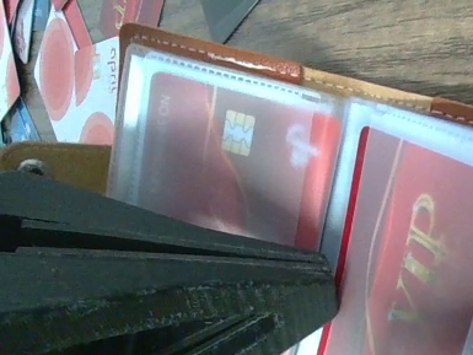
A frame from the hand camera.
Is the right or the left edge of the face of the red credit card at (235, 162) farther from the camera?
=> Left.
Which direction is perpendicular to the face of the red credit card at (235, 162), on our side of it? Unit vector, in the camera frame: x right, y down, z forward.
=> (-0.63, 0.10, -0.77)
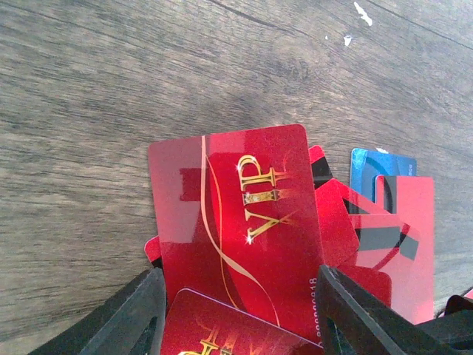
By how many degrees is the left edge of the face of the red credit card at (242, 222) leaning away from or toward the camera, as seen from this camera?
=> 2° toward.
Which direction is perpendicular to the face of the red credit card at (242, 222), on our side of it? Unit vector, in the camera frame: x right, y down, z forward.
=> (0.02, -0.01, -1.00)
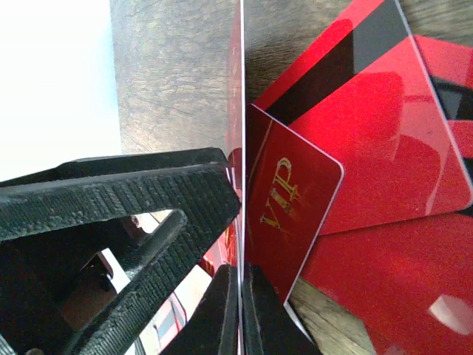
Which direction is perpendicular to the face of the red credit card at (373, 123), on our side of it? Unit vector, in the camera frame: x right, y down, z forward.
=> (-0.84, 0.09, -0.53)
